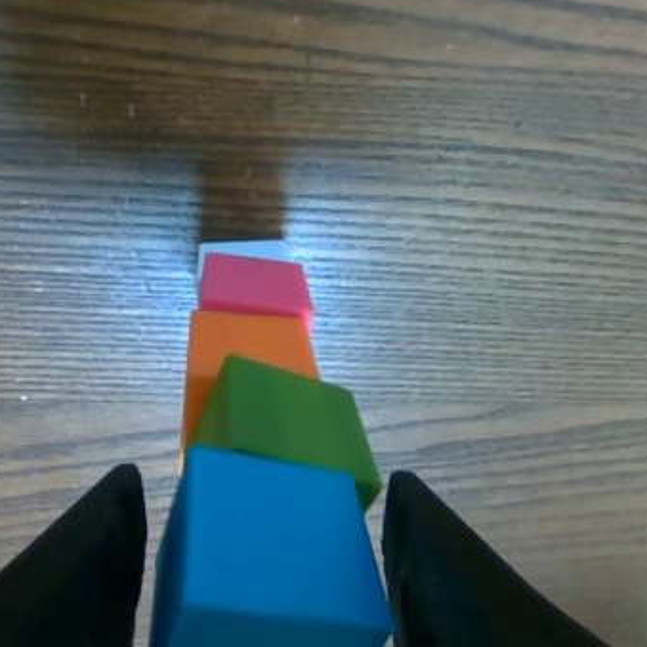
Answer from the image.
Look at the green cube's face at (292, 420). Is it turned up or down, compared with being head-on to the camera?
Up
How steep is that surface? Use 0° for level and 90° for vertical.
87 degrees
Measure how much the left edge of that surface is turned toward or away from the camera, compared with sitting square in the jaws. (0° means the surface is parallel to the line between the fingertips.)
Toward the camera by 19 degrees
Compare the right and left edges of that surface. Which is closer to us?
The left edge
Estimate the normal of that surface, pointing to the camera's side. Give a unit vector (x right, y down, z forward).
[0.34, -0.82, -0.46]
